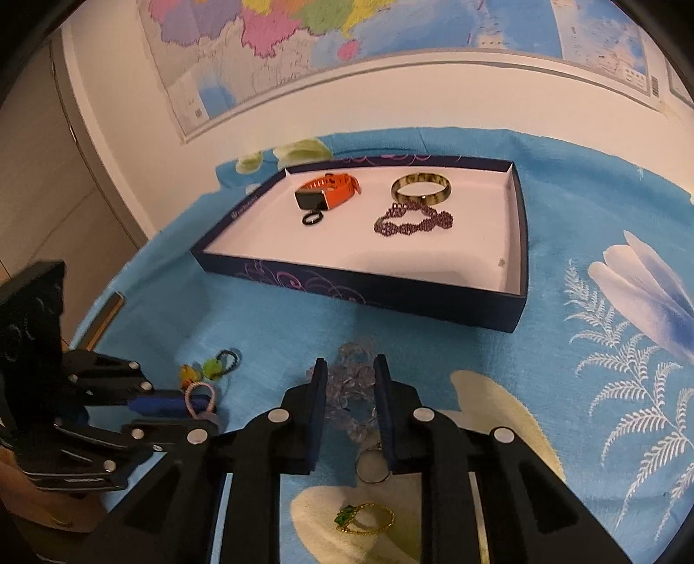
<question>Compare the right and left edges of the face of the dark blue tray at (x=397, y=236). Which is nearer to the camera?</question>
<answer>The right edge.</answer>
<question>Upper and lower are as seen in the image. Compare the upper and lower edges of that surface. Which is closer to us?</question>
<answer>The lower edge.</answer>
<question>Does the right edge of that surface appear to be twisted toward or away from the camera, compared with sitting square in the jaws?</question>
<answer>Toward the camera.</answer>
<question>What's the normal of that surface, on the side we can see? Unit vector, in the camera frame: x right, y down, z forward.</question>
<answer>(-0.27, -0.67, -0.70)</answer>
